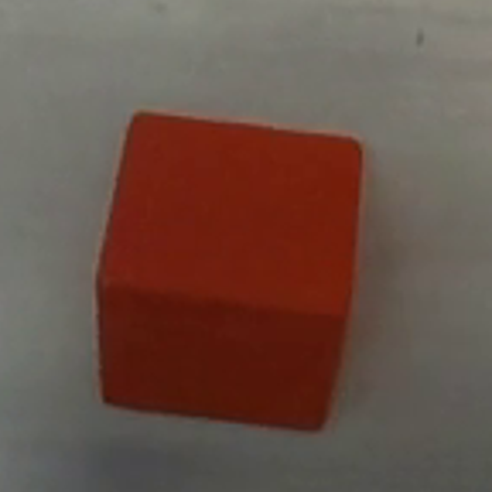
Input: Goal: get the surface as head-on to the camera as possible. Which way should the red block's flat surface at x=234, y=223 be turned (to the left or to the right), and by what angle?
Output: Turn it 2 degrees left.
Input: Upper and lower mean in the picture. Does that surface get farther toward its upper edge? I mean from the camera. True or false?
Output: True.
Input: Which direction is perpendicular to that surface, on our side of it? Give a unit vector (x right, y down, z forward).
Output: x=0.04, y=-0.42, z=-0.91
